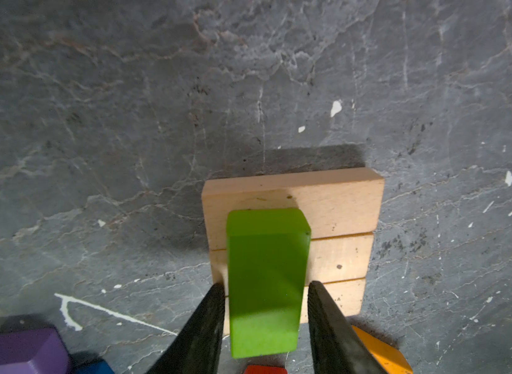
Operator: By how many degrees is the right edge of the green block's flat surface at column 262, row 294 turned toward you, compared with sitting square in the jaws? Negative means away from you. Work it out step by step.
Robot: Normal (right, down, forward): [0.06, 0.39, -0.92]
Line between the fingertips: [1.00, 0.00, -0.04]
Result: -5
